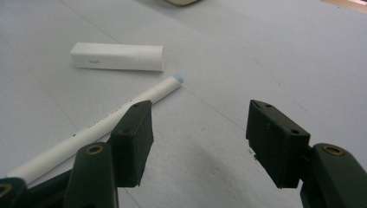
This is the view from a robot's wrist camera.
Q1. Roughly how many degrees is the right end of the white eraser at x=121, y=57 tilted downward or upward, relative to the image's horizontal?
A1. Down by 2°.

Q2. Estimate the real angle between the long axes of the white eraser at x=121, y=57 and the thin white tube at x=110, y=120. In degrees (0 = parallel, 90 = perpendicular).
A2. 46°.

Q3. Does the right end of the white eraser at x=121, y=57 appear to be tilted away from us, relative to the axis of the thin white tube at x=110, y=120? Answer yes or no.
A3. No.

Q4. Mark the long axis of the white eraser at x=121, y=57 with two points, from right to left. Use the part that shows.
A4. x=165, y=58 and x=70, y=55

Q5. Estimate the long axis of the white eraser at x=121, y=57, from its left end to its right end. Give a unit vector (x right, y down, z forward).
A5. (1.00, 0.05, -0.05)

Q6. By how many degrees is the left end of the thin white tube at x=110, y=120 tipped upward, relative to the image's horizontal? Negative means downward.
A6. -33

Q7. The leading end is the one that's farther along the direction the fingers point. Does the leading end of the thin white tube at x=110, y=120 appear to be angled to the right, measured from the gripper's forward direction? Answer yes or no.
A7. Yes.

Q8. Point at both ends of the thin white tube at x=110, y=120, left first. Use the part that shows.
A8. x=12, y=182 and x=180, y=75

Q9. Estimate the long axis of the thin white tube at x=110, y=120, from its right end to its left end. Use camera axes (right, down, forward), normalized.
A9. (-0.75, 0.54, -0.39)

